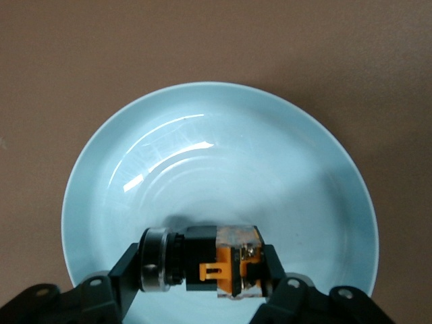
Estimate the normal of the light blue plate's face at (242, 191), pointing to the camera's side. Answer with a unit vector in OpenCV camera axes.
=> [-0.18, 0.13, -0.97]
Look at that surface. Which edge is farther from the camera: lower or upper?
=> Lower
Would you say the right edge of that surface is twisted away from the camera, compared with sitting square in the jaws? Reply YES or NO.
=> NO
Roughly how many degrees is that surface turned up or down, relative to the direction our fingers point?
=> Down by 3 deg
